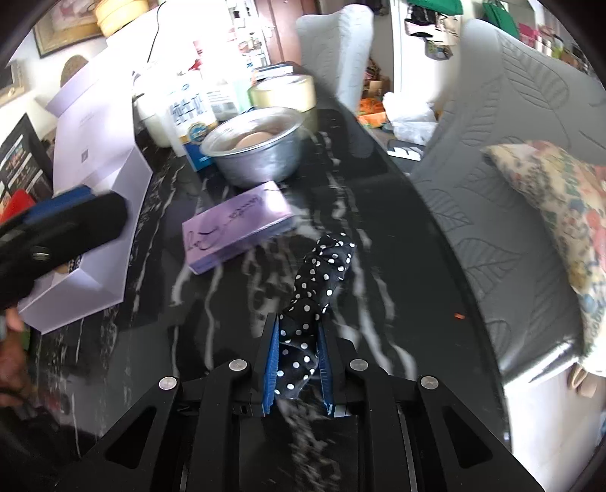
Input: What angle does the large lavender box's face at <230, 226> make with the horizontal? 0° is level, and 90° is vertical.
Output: 2°.
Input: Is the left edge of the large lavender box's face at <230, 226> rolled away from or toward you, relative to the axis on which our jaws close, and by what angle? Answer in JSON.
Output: {"direction": "away", "degrees": 9}
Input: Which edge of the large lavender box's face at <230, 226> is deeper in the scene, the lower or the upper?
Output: Upper.
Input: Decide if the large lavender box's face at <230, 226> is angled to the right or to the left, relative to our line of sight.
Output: Left.
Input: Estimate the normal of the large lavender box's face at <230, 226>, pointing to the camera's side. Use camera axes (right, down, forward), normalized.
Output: (-0.14, -0.56, -0.82)
